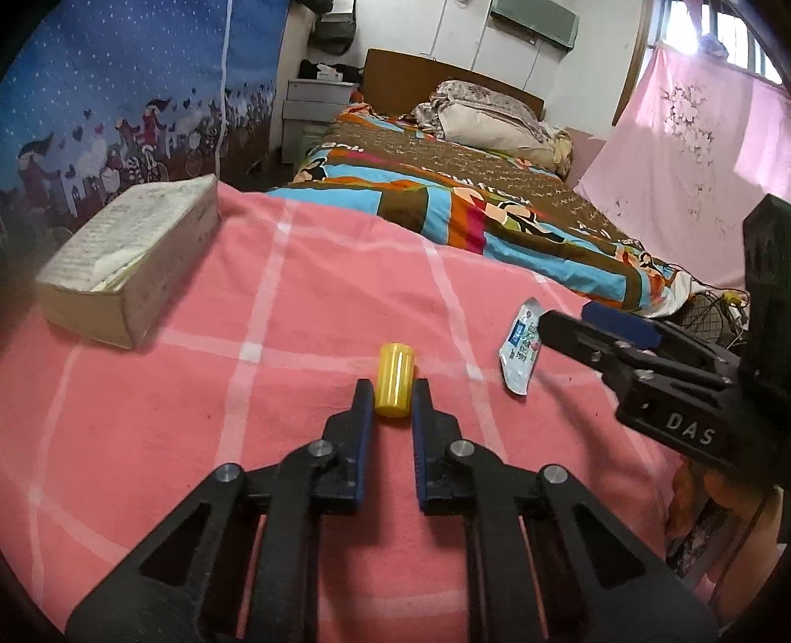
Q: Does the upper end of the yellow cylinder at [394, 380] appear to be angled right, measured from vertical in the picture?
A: Yep
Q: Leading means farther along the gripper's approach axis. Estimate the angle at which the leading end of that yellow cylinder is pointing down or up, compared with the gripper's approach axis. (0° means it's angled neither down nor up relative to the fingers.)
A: Up by 40°
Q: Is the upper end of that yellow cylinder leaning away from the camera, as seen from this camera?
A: Yep
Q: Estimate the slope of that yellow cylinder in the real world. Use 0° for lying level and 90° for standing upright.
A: 11°
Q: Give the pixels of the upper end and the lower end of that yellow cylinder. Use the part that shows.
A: [400, 343] and [388, 417]
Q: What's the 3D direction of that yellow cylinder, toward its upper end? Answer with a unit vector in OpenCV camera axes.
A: x=0.14, y=-0.82, z=0.56
